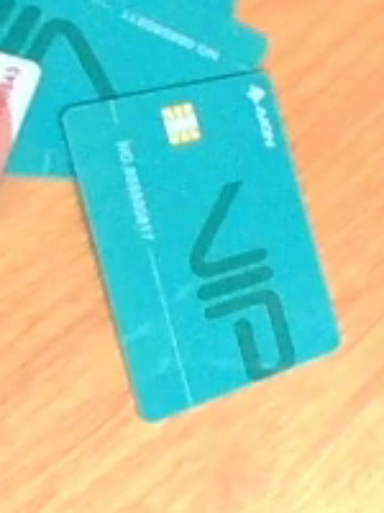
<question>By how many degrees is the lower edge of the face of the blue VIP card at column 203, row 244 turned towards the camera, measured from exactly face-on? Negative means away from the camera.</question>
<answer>4</answer>
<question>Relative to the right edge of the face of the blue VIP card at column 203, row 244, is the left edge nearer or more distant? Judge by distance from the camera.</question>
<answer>Nearer.</answer>
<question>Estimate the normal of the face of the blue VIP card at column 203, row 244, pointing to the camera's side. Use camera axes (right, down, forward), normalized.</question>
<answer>x=0.24, y=-0.06, z=-0.97</answer>
